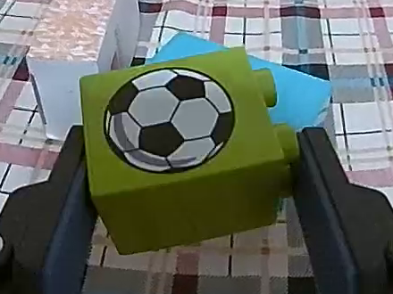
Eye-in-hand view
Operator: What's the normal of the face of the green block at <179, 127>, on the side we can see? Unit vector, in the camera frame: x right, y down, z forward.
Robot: (-0.06, -0.53, -0.85)
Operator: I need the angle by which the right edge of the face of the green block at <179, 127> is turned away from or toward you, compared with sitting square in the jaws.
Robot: 4 degrees toward me
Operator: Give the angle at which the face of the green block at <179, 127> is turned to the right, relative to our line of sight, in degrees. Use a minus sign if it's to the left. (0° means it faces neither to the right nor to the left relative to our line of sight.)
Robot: -6
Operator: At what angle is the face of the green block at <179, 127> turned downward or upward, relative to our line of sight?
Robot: 34 degrees upward
